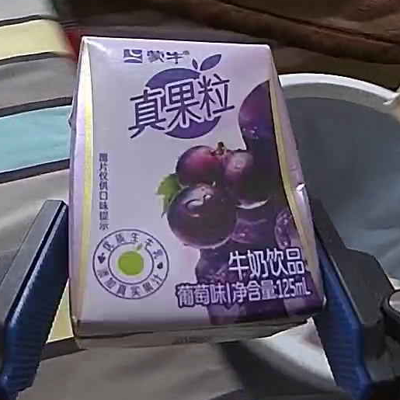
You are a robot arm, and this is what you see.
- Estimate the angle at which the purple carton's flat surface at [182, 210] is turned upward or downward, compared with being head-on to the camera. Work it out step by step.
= Normal (right, down, forward): x=0.13, y=-0.33, z=-0.93
Result: Up by 18 degrees
